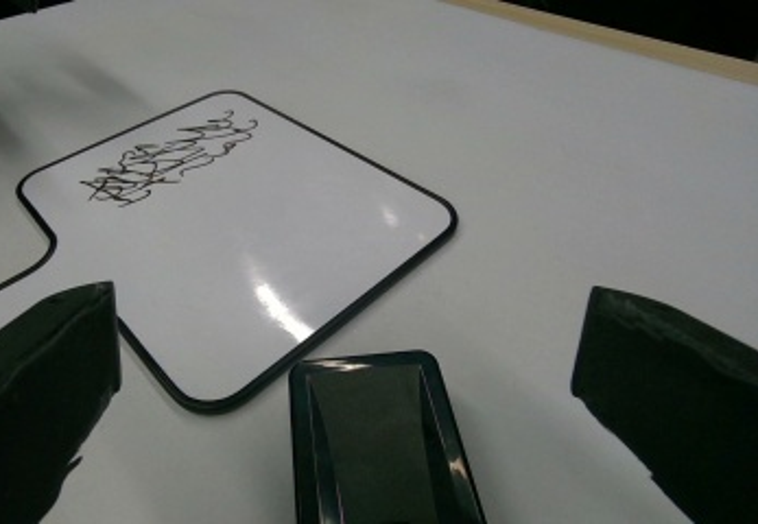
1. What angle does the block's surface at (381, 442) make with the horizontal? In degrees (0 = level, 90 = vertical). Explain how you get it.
Normal (right, down, forward): [0.04, -0.68, -0.73]
Up: [0.07, -0.69, -0.72]
Result: 2 deg
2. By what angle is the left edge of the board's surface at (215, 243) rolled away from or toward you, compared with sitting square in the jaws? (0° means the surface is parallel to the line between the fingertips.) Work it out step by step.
Normal (right, down, forward): [0.07, -0.69, -0.72]
Line between the fingertips: [0.98, 0.01, 0.18]
Result: away by 4 deg
